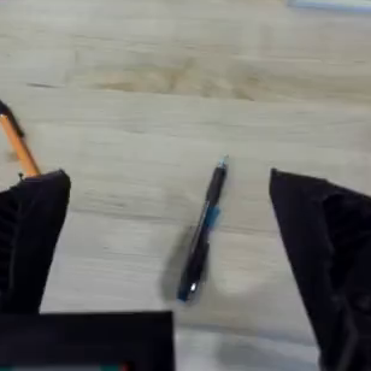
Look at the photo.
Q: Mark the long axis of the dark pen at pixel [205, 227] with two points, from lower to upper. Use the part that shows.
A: [185, 302] and [223, 156]
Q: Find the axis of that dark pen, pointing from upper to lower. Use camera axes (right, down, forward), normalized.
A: (-0.27, 0.95, -0.17)
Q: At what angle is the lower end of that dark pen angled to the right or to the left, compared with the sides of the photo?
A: to the left by 15°
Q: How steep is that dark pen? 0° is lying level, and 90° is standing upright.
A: 1°
